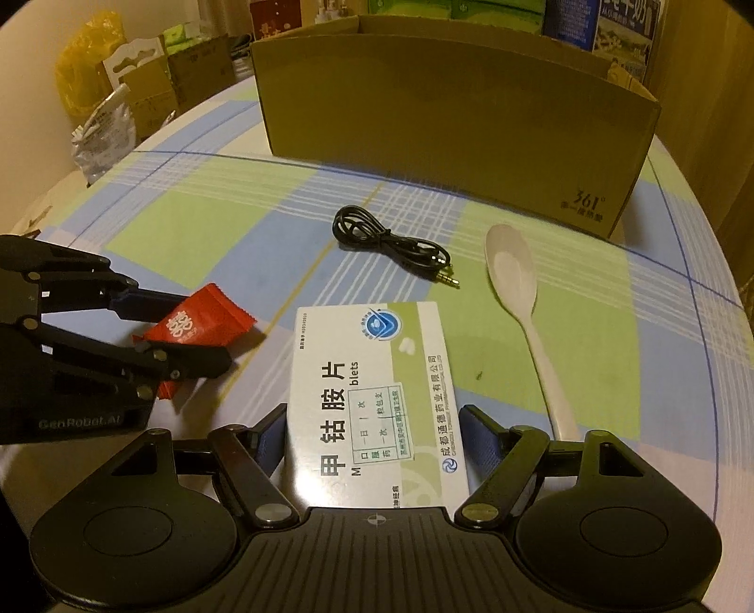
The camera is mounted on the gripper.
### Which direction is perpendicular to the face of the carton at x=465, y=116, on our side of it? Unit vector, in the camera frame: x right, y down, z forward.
[-0.40, 0.72, -0.56]

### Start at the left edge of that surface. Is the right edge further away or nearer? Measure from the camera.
Nearer.

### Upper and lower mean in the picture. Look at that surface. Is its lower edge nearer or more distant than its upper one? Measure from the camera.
More distant.

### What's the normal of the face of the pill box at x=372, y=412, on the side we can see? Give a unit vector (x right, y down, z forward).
[-0.06, -0.60, -0.80]

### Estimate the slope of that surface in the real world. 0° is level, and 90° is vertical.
2 deg.

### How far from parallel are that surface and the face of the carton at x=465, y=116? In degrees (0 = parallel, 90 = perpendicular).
88 deg.

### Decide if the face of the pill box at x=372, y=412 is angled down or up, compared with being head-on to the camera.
Up.

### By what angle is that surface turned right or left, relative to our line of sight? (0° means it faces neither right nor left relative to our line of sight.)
4 deg left.

